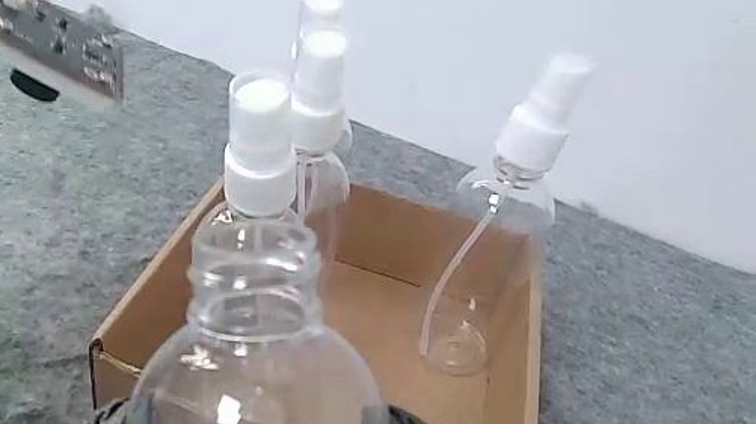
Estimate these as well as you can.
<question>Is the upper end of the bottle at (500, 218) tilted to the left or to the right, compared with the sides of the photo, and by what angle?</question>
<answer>22 degrees right</answer>
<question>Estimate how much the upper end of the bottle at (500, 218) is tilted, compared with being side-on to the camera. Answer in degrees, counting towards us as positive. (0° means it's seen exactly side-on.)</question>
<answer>47</answer>
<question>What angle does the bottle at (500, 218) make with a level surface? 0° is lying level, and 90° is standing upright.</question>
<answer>77 degrees</answer>
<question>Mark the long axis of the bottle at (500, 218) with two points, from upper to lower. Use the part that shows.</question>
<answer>(567, 52) and (440, 370)</answer>
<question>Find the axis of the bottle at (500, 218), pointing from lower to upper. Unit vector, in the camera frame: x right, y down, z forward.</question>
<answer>(0.12, -0.69, -0.71)</answer>
